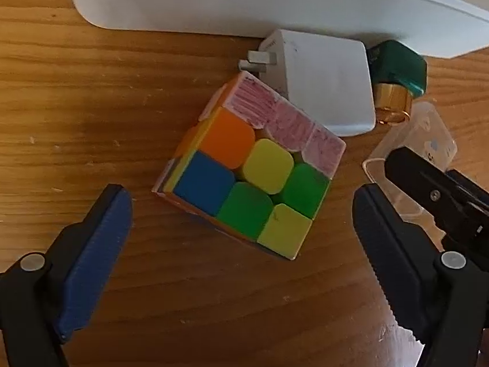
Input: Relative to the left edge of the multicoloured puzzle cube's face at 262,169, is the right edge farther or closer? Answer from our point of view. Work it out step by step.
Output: Normal (right, down, forward): x=0.37, y=-0.02, z=-0.93
Result: farther
